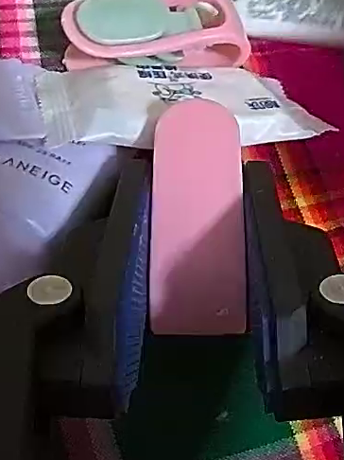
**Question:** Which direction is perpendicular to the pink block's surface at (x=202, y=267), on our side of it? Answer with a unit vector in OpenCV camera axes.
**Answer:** x=0.06, y=-0.11, z=-0.99

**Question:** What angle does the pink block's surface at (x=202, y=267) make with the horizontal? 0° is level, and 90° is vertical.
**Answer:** 19 deg.

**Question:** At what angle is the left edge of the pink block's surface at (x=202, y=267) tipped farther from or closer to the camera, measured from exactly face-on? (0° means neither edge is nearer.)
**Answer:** Closer by 6 deg.

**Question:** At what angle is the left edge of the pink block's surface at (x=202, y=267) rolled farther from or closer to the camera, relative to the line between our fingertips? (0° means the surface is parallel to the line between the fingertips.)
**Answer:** Closer by 5 deg.

